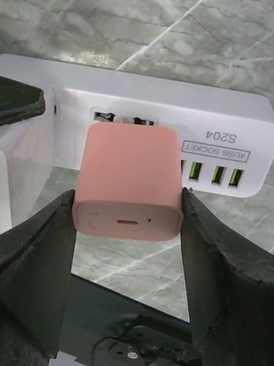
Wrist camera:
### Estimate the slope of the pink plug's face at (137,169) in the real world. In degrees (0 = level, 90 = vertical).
74 degrees

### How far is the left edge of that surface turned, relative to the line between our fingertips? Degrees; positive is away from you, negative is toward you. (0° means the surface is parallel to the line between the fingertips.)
-3

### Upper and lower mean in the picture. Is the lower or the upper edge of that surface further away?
the upper edge

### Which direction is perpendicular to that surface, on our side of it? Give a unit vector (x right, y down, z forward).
x=0.04, y=-0.59, z=-0.81

